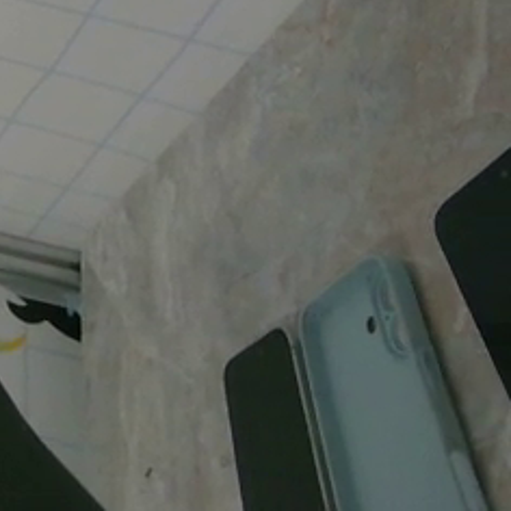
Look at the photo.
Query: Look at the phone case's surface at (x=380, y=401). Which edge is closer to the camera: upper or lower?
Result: the lower edge
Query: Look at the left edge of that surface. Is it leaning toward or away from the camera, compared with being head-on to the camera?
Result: away from the camera
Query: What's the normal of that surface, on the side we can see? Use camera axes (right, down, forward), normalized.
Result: (-0.87, -0.16, -0.47)
